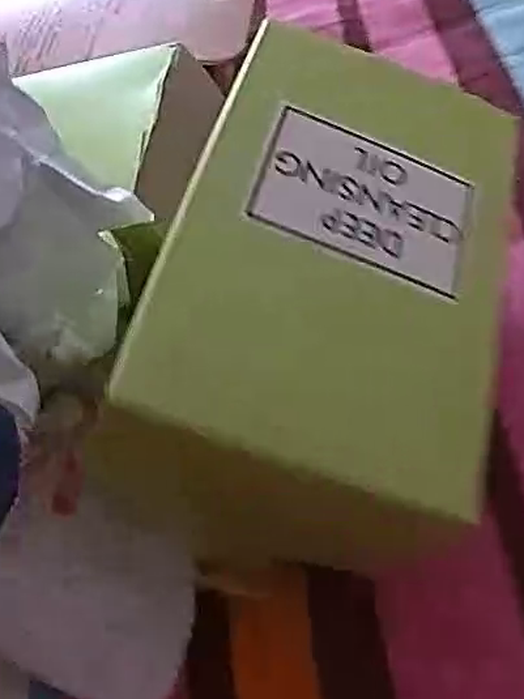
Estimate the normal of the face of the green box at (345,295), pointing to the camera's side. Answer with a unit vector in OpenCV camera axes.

[0.24, -0.37, -0.90]

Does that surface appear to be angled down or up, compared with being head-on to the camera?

up

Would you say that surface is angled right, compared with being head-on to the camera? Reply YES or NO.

YES

